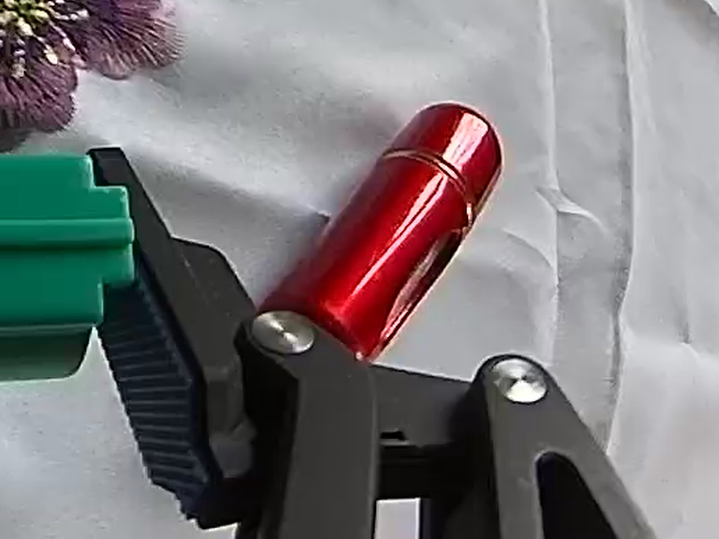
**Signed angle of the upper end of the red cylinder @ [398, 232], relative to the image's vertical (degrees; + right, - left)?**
34

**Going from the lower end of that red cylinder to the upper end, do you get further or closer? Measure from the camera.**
Further

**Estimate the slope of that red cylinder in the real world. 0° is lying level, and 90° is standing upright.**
1 degree

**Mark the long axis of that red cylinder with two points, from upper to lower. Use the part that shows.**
[474, 110] and [312, 348]

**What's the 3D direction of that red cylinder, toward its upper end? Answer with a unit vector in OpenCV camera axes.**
x=0.49, y=-0.66, z=0.56

